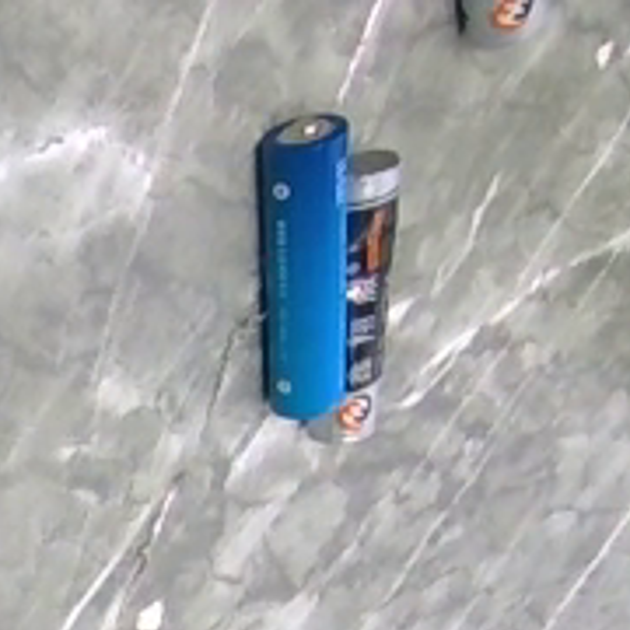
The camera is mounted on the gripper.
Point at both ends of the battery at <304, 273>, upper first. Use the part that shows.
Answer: <301, 117> and <307, 419>
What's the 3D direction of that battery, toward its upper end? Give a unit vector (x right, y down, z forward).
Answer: x=-0.09, y=-0.89, z=-0.45
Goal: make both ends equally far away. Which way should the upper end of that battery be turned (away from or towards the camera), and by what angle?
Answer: Turn it away from the camera by 26 degrees.
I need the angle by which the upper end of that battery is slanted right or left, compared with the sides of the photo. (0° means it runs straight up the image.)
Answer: Left by 1 degree.
